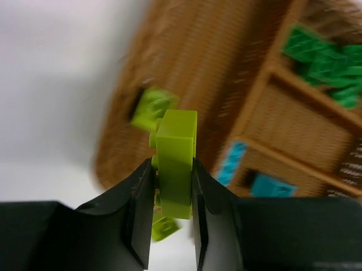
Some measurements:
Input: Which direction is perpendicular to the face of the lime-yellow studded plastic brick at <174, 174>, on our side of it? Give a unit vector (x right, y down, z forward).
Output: (-0.10, 0.53, -0.84)
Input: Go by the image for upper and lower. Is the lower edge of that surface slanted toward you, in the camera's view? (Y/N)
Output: N
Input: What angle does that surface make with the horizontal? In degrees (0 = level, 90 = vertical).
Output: 26°
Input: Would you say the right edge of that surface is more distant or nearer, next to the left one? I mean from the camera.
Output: nearer
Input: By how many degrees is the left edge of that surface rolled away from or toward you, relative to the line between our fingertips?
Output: away by 6°
